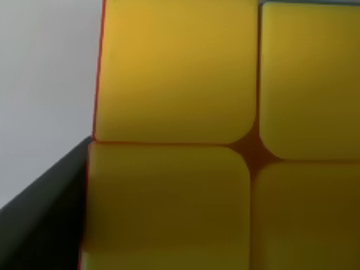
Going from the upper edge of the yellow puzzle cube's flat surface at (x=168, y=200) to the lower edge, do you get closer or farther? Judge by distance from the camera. farther
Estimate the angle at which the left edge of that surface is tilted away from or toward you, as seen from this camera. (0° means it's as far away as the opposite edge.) away from me by 4 degrees
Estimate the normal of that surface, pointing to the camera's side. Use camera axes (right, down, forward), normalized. (-0.04, 0.12, -0.99)
